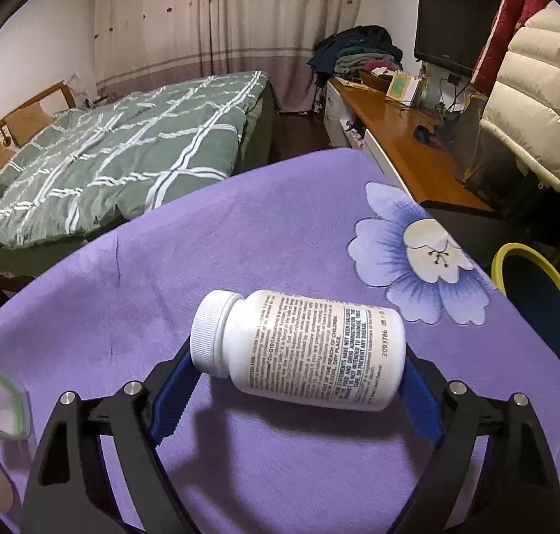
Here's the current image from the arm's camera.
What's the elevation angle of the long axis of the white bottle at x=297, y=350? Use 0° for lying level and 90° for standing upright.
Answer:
1°
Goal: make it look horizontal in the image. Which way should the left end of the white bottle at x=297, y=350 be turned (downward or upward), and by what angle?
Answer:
Turn it down by 12°
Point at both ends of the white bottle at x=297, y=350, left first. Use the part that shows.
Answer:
x=192, y=322 and x=403, y=369
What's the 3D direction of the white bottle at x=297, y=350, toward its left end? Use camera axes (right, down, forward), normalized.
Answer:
x=-0.97, y=-0.19, z=0.18
